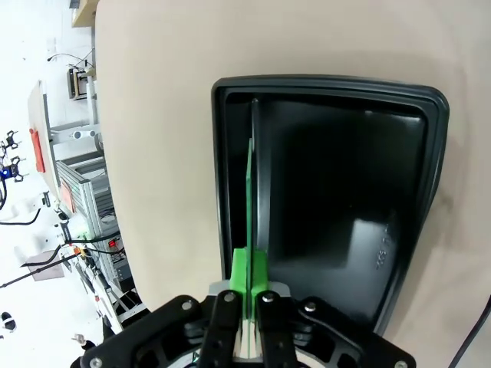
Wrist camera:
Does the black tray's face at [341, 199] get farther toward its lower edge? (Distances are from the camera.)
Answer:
yes
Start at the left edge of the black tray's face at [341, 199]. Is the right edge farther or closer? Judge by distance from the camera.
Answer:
closer
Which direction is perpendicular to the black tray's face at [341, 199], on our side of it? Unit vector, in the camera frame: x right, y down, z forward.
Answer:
x=-0.67, y=0.27, z=-0.69
